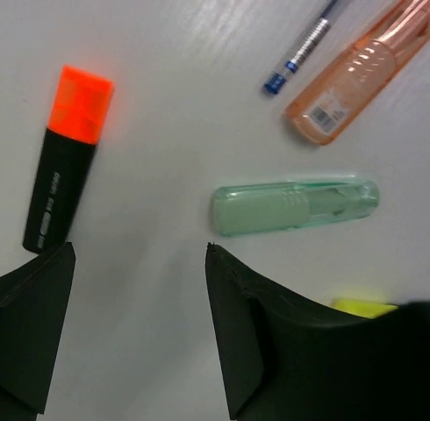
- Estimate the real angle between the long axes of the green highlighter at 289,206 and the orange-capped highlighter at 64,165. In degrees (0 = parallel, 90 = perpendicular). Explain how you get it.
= Ends: right 379,195; left 213,215
Axis, left to right (right, down, forward): [0.99, -0.12, 0.07]
Other ends: upper 91,74; lower 39,253
Other axis, lower to upper: [0.40, -0.88, -0.25]
Result: 61°
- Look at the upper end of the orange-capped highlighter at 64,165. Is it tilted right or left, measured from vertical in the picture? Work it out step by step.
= Ends: upper 91,74; lower 39,253
Result: right
